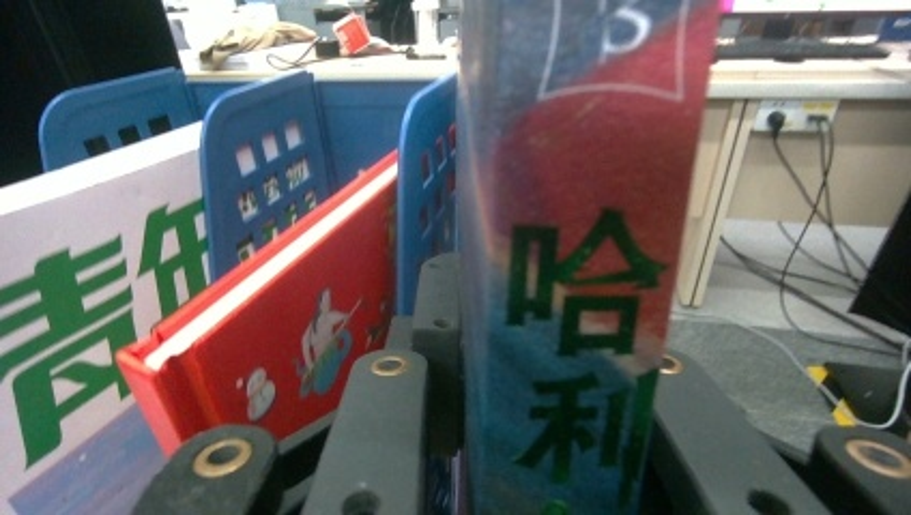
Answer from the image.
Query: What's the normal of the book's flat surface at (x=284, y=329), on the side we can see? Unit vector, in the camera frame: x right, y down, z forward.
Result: [0.94, 0.16, -0.29]
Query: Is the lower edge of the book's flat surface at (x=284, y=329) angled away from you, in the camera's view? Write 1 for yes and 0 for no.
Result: 1
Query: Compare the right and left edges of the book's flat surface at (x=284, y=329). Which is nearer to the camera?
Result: left
